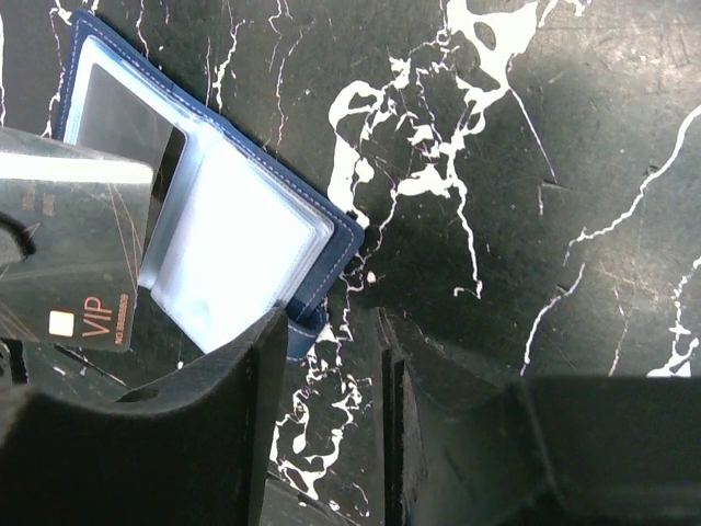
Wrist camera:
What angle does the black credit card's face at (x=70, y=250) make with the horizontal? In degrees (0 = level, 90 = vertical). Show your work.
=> Normal (right, down, forward): [0.22, 0.44, -0.87]
Up: [-0.38, 0.34, -0.86]
Result: 35°
